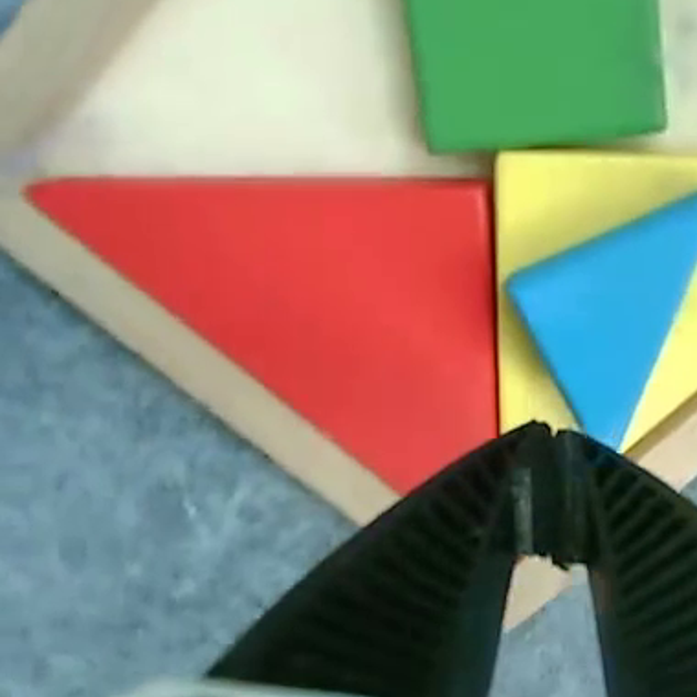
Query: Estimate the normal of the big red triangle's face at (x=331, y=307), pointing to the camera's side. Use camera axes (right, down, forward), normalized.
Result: [-0.27, 0.38, -0.88]
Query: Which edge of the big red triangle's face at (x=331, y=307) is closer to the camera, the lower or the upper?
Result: the upper edge
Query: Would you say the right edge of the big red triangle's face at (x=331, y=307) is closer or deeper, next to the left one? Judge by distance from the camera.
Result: closer
